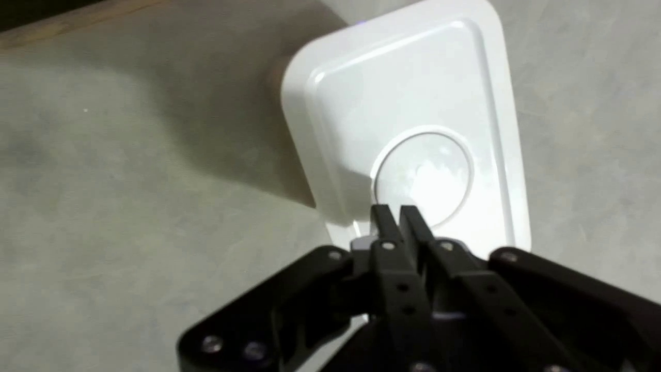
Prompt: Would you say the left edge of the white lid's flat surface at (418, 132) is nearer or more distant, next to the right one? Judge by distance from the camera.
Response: nearer

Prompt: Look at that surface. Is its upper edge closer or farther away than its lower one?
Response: closer

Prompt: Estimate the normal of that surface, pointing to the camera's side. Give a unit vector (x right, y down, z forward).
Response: (0.18, 0.33, -0.93)

